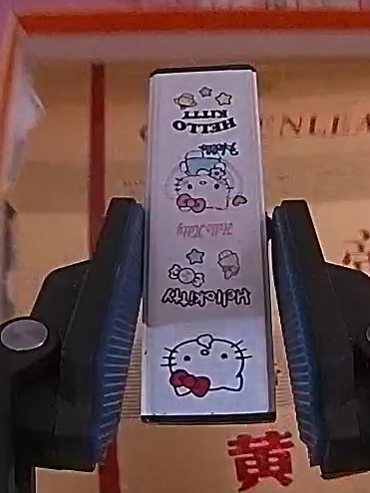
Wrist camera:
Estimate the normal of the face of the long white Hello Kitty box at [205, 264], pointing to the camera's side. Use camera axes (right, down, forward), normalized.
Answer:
[0.01, -0.29, -0.96]
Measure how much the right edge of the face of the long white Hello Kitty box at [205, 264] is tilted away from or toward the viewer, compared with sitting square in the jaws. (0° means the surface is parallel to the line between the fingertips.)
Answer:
Away from the viewer by 2°.
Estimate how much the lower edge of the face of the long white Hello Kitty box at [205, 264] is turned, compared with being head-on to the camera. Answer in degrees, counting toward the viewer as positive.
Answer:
15
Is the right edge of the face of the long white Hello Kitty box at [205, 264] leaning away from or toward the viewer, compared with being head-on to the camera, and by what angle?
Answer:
Away from the viewer by 2°.
